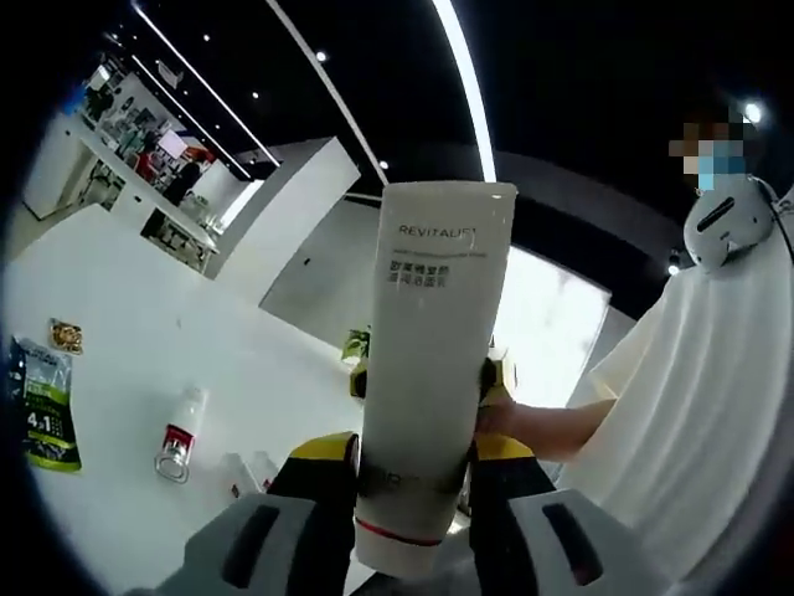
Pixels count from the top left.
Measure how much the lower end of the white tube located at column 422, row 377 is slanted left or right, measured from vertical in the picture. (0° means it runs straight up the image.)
Left by 8 degrees.
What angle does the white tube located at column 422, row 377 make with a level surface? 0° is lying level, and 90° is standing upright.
59 degrees.
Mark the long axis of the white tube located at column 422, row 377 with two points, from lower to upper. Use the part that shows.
column 389, row 575 and column 446, row 173
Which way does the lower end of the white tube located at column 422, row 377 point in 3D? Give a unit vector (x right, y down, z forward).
(-0.11, 0.99, 0.06)
